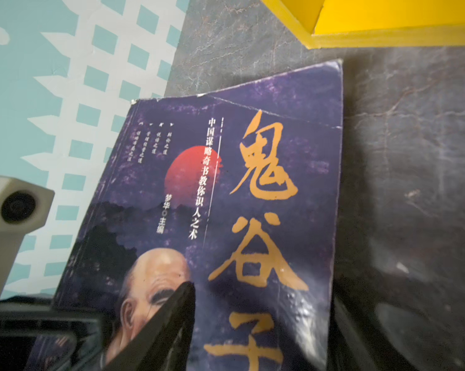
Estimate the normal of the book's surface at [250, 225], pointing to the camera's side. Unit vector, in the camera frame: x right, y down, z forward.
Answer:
(-0.54, -0.25, -0.80)
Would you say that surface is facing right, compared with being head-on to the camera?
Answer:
no
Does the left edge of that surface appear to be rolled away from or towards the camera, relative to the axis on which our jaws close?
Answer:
away
